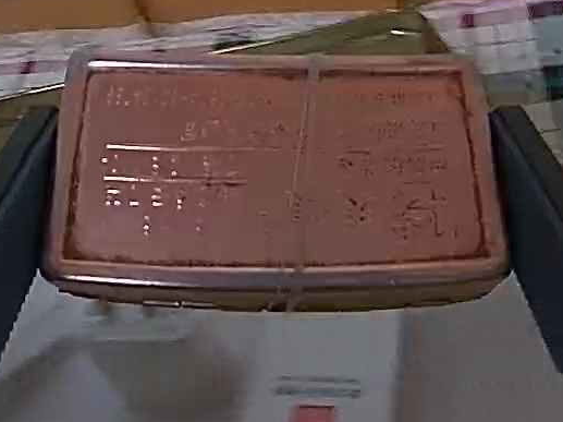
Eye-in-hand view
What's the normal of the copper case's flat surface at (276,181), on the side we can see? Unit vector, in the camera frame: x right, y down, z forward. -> (0.02, -0.34, -0.94)
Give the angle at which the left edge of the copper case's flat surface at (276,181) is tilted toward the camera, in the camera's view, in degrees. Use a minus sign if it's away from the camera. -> 1
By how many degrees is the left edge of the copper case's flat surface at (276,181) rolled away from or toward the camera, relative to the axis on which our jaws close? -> 0°
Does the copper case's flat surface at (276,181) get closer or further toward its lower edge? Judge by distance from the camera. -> Closer
